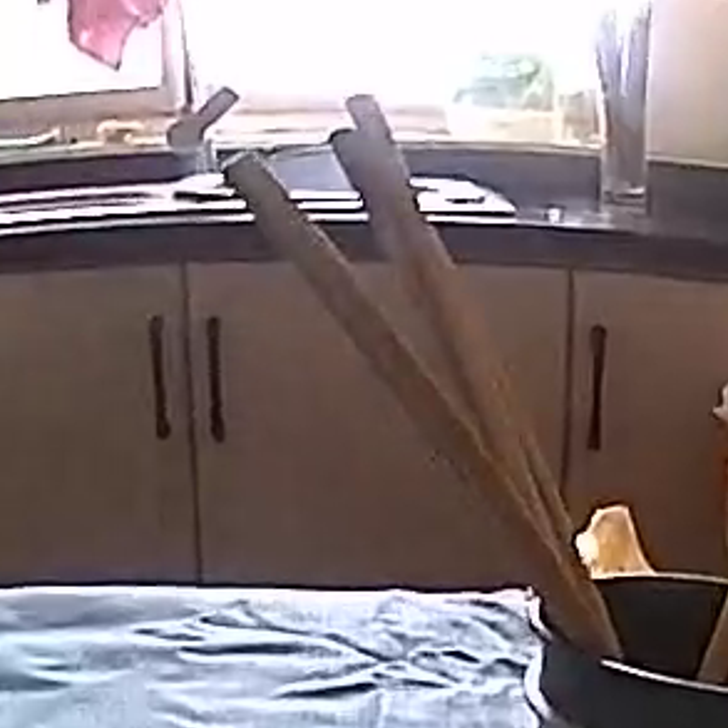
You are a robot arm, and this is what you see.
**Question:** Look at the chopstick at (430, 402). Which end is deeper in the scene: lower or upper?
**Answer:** The lower end

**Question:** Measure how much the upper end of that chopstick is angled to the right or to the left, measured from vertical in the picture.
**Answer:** 38 degrees to the left

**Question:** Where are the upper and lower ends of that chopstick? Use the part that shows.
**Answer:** (228, 161) and (617, 657)

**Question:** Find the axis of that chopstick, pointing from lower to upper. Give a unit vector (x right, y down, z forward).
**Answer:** (-0.59, -0.78, -0.21)

